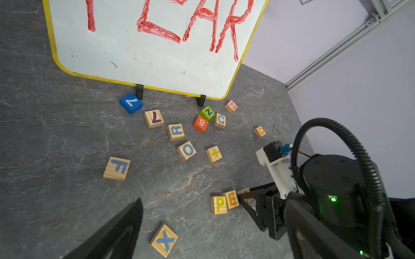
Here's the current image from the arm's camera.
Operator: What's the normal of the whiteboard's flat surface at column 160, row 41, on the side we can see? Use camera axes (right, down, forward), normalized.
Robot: x=0.39, y=0.62, z=-0.68
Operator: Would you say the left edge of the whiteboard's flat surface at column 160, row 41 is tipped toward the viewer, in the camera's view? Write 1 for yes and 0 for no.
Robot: 1
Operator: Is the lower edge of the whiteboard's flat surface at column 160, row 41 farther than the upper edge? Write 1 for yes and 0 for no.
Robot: 1
